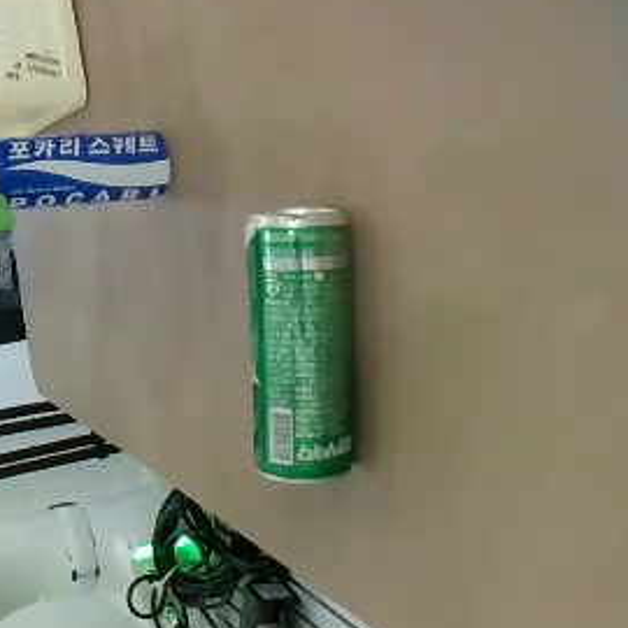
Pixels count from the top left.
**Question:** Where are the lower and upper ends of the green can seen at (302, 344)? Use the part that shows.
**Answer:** (304, 480) and (296, 208)

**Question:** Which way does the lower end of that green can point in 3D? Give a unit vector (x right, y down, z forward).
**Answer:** (0.02, 0.99, 0.15)

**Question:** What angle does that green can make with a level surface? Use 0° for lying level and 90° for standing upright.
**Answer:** 0°

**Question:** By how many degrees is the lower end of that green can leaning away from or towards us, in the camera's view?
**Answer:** 11° away from us

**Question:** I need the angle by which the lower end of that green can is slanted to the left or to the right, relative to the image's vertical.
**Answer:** 2° to the right

